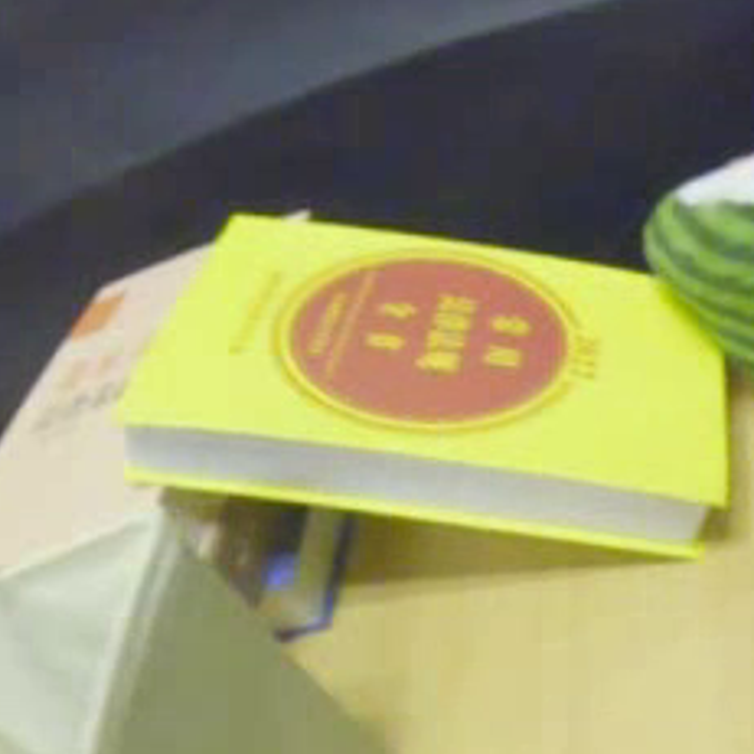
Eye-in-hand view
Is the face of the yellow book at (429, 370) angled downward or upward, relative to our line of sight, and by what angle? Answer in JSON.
{"direction": "up", "degrees": 51}
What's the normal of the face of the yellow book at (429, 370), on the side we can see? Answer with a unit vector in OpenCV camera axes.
(0.08, -0.77, -0.64)
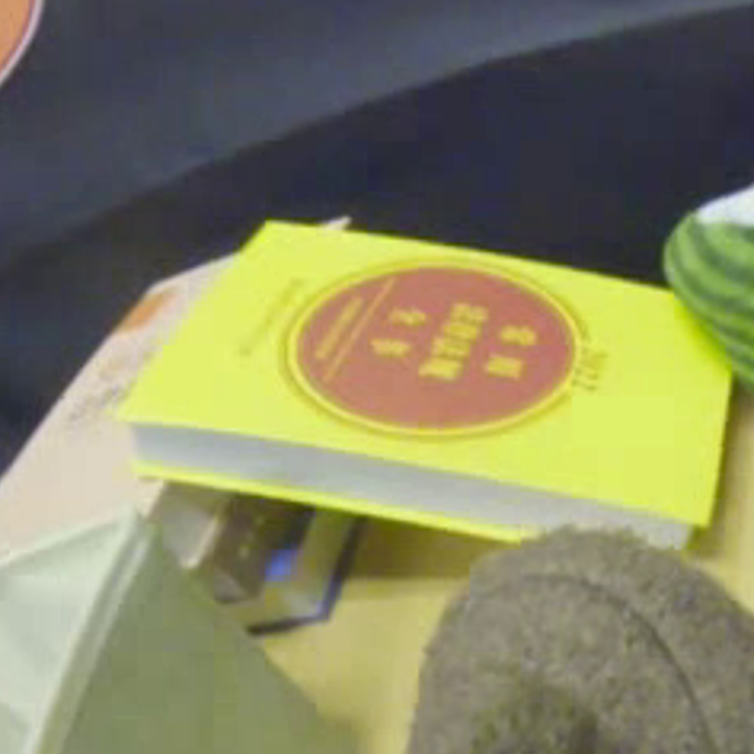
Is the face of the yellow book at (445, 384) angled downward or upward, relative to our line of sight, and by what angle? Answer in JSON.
{"direction": "up", "degrees": 49}
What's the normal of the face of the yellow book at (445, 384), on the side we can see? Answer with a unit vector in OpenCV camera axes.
(0.06, -0.76, -0.65)
